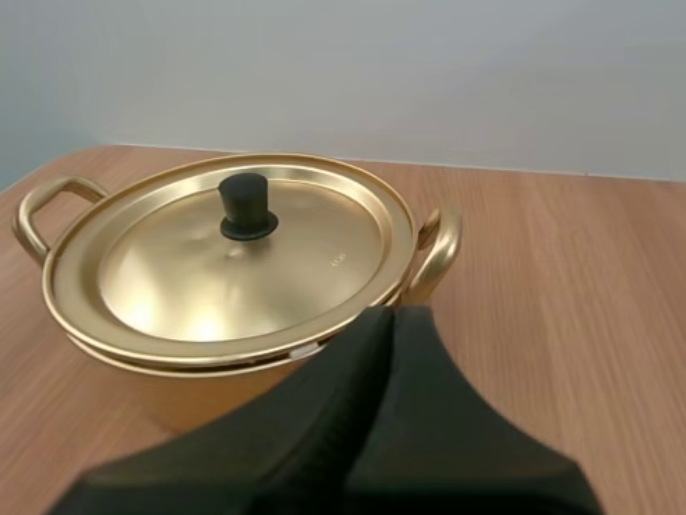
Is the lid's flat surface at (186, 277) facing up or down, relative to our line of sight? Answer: up
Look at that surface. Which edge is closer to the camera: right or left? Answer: the right edge
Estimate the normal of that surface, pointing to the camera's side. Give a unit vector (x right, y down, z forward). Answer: [-0.21, -0.76, -0.61]
